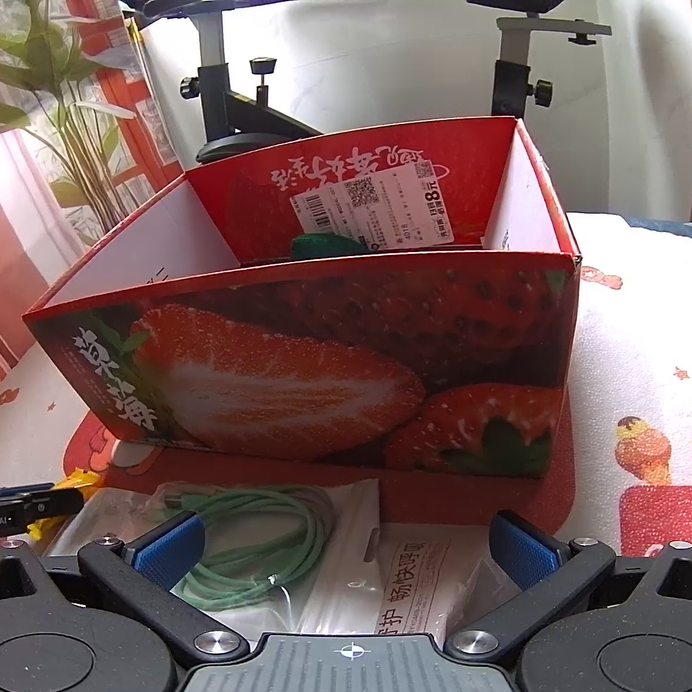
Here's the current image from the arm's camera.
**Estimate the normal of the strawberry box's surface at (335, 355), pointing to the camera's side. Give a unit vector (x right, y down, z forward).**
x=-0.25, y=0.66, z=-0.71

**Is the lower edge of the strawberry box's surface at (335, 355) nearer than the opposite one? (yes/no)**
No

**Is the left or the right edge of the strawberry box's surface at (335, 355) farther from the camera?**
The left edge

